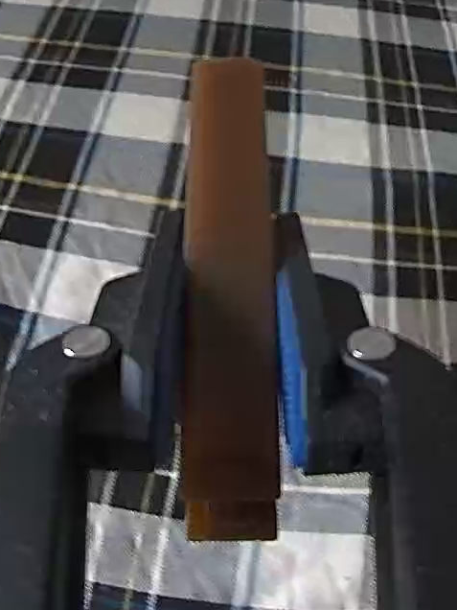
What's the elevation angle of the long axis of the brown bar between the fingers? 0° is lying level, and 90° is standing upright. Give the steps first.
Ends: upper (226, 59); lower (232, 540)
Axis, lower to upper (right, down, forward): (-0.01, -0.96, 0.29)
Up: (0.04, -0.43, -0.90)
Result: 9 deg
